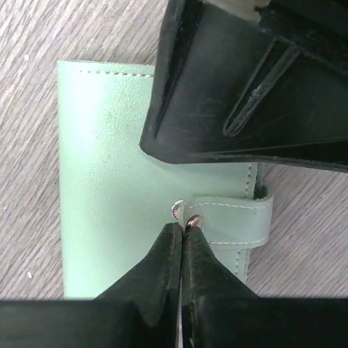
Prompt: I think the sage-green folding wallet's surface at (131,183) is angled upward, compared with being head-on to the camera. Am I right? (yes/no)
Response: No

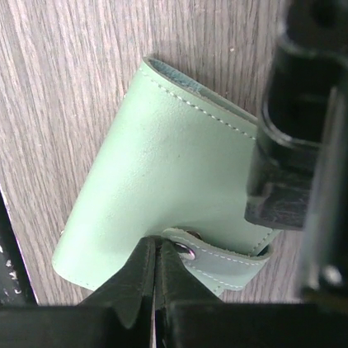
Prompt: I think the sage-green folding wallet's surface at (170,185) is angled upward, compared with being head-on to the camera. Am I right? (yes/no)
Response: No

